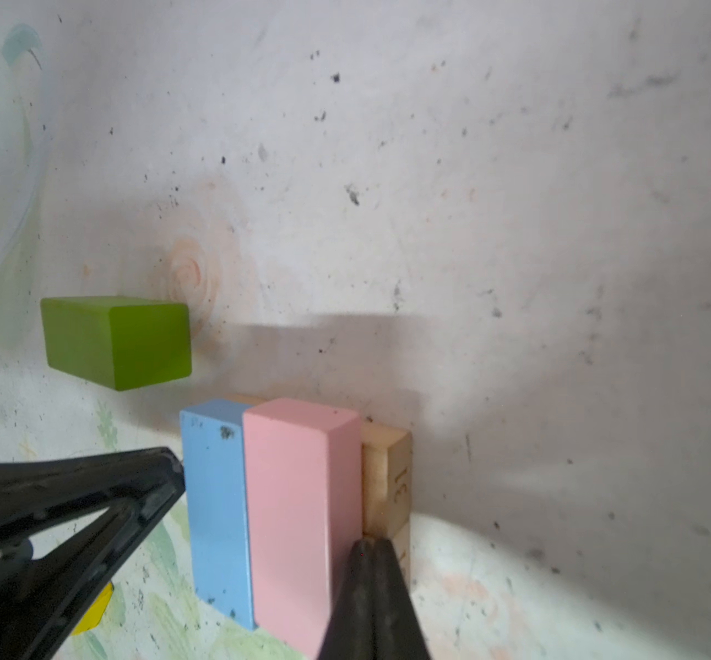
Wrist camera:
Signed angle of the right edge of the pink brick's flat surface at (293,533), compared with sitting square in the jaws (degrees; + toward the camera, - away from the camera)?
30
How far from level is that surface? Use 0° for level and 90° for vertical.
2°.
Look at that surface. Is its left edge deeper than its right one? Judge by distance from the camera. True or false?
True.
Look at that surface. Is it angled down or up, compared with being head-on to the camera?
Down.
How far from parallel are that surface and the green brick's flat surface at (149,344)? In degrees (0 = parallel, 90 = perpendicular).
87°.
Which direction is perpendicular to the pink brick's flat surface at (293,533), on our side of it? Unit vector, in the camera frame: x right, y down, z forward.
x=-0.53, y=0.09, z=-0.84
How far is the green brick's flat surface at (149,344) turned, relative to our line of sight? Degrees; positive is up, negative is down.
-7
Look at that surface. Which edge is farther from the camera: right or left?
The right edge.
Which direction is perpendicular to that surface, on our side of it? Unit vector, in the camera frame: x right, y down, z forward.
x=0.82, y=0.09, z=-0.56
